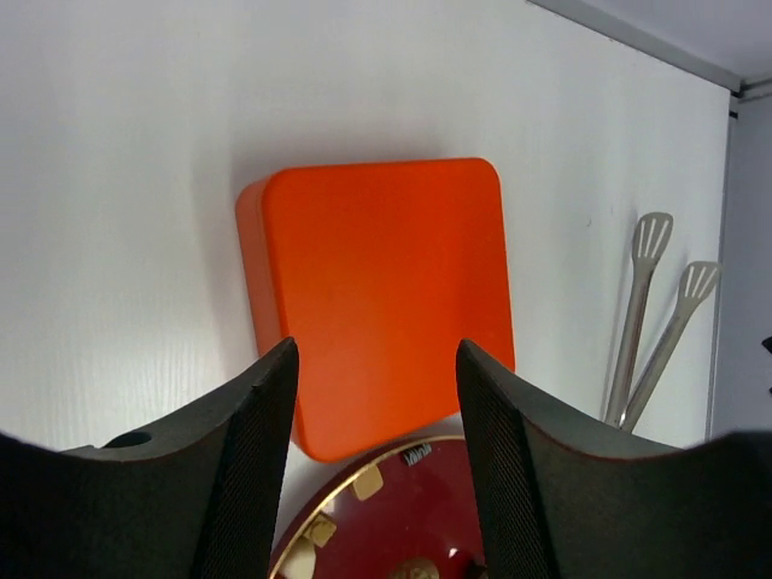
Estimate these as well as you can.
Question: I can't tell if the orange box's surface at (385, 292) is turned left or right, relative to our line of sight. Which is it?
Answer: Right

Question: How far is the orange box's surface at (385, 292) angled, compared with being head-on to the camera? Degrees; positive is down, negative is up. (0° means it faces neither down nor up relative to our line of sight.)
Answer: 4

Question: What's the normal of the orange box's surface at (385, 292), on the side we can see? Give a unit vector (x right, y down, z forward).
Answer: x=0.51, y=0.05, z=-0.86

